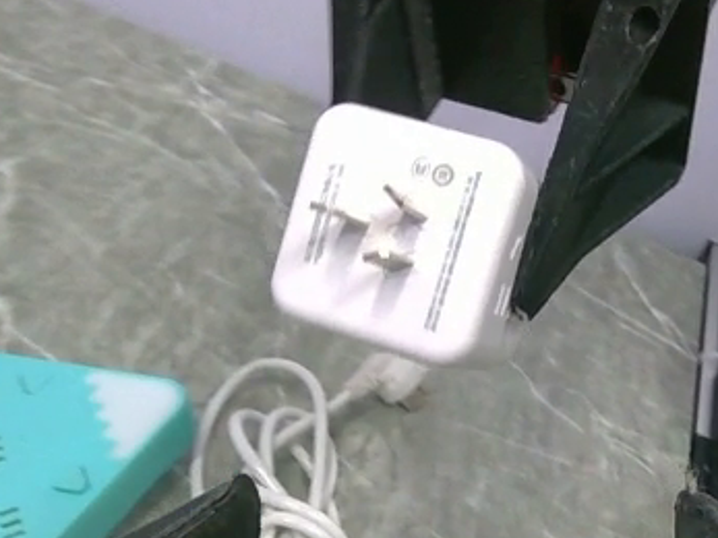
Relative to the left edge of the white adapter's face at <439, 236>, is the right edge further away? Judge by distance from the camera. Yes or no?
No
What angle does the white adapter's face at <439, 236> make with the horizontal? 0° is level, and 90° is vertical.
55°
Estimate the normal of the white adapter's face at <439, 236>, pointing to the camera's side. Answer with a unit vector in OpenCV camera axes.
(-0.38, -0.13, -0.91)
